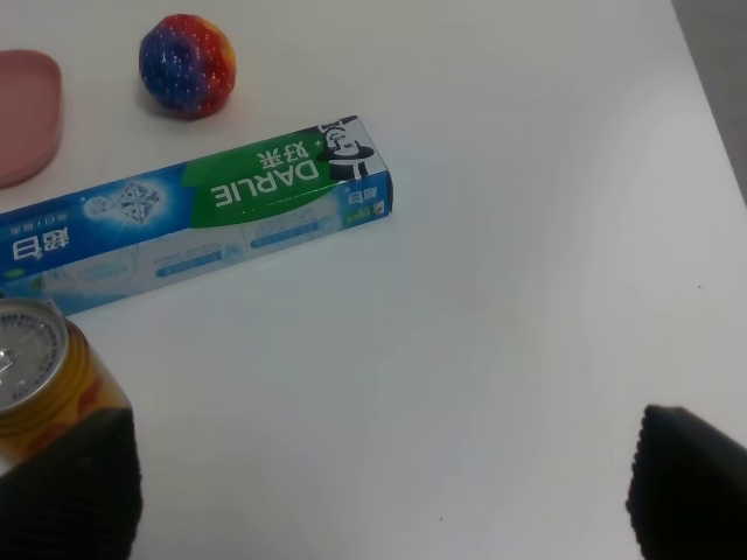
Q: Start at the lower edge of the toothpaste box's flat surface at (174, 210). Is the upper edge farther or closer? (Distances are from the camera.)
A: Farther
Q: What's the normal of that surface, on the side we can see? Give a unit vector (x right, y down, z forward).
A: x=-0.01, y=-0.57, z=-0.82
